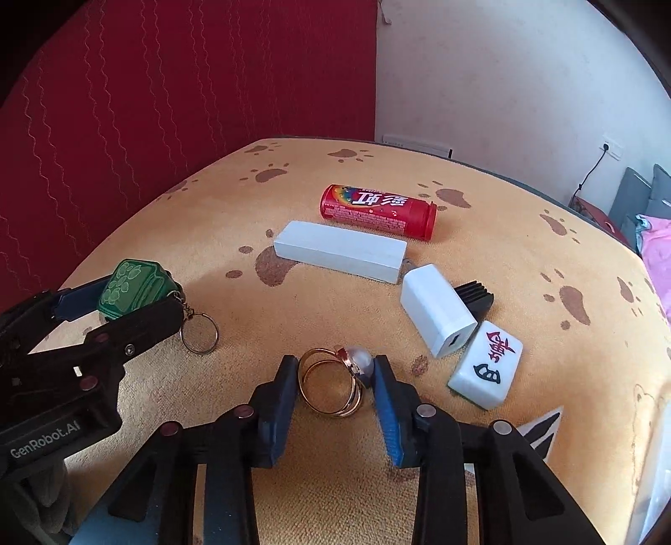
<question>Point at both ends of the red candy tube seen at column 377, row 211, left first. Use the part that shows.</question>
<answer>column 320, row 200 and column 434, row 226</answer>
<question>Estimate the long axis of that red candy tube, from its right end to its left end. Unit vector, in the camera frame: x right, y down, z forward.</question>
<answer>(-0.93, -0.26, 0.26)</answer>
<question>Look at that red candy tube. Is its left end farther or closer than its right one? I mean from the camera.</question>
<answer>Farther</answer>
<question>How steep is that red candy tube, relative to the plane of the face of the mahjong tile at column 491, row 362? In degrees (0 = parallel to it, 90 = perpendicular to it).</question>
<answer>1°</answer>
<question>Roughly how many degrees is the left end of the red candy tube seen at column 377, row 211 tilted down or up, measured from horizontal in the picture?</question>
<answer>Up by 13°</answer>
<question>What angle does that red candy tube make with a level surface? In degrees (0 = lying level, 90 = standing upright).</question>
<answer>2°</answer>
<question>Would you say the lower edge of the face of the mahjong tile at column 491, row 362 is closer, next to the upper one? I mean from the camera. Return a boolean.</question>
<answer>True</answer>
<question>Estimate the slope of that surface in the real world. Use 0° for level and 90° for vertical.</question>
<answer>1°</answer>
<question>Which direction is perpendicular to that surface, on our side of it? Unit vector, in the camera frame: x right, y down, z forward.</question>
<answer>(-0.04, -0.70, -0.72)</answer>
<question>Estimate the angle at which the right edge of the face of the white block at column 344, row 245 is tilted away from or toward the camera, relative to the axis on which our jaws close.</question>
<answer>Toward by 3°</answer>
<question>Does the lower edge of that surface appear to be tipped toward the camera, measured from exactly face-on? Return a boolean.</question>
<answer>True</answer>
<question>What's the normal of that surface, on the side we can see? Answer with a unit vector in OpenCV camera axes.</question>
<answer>(-0.06, -0.69, -0.72)</answer>
